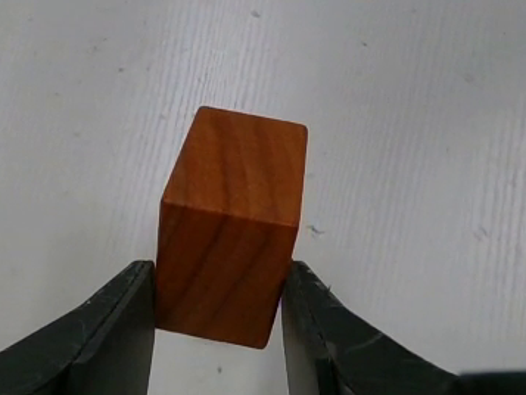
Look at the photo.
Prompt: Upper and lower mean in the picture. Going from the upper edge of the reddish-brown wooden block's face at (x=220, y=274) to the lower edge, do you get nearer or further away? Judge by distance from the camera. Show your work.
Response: Normal (right, down, forward): x=-0.09, y=0.59, z=-0.80
Result: further away

